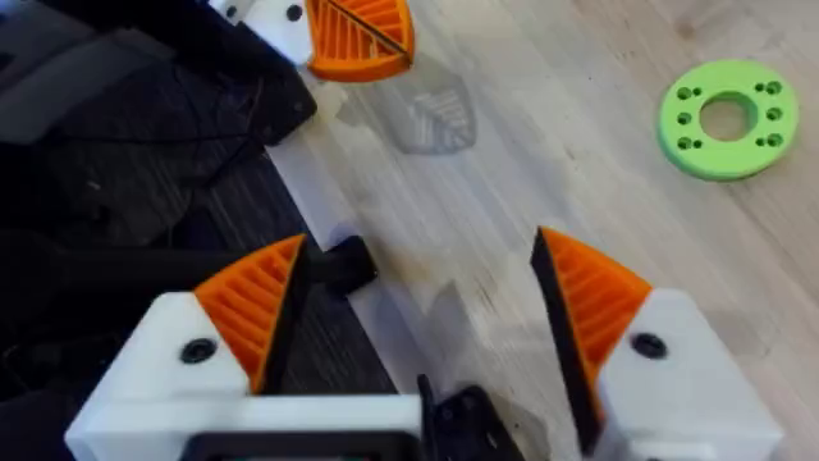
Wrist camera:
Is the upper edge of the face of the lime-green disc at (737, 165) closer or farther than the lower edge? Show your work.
Normal (right, down, forward): [-0.30, -0.09, -0.95]
Result: Farther.
